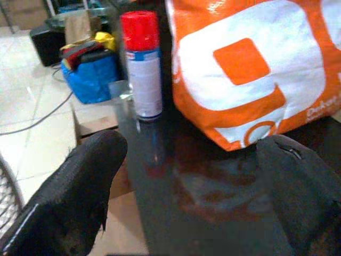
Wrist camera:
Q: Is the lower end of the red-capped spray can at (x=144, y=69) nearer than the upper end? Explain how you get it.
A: Ends: lower (x=150, y=120); upper (x=137, y=10)
Axis, upper to lower (right, down, forward): (0.04, 0.77, 0.64)
Result: no
